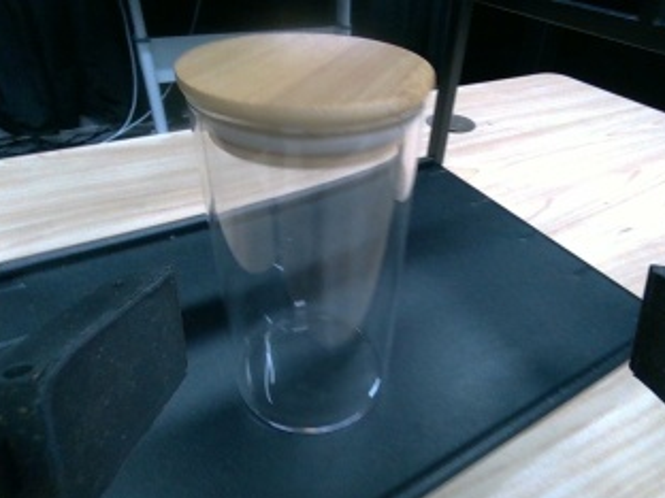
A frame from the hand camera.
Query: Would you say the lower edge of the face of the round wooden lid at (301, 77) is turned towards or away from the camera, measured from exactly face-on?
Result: Towards.
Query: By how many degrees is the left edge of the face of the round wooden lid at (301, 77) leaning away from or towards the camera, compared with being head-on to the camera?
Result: 3 degrees away.
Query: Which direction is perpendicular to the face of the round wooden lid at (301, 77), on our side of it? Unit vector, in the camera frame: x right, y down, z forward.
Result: [0.01, -0.78, -0.63]
